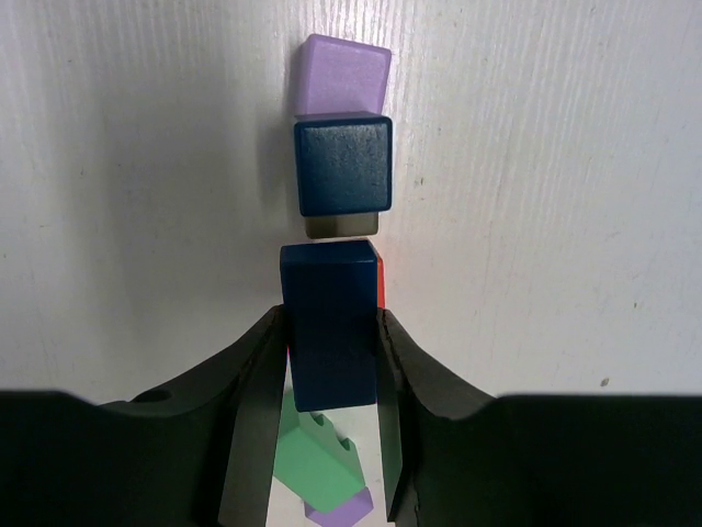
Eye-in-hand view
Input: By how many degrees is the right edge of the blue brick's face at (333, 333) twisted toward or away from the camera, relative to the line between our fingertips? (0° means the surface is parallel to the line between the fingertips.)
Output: away by 5°
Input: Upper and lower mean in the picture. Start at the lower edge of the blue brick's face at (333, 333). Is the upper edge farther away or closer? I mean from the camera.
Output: closer
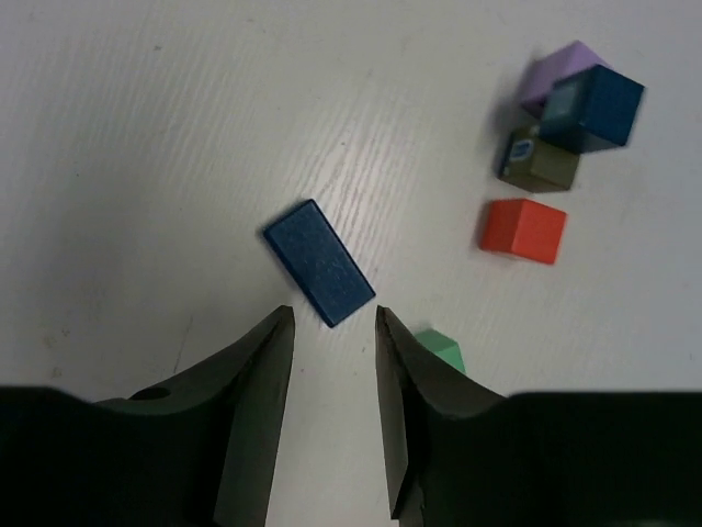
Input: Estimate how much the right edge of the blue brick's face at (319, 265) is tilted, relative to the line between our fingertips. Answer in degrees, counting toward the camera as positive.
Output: -13
